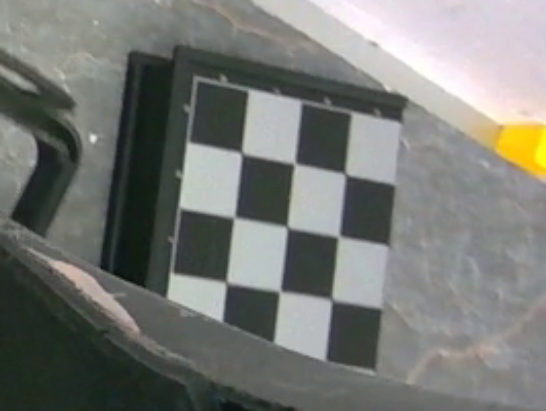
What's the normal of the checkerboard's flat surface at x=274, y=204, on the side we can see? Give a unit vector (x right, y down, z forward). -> [0.71, 0.04, -0.70]
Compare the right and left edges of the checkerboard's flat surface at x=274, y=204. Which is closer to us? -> Left.
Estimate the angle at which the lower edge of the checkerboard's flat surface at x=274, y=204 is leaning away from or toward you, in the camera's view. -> Away by 3 degrees.
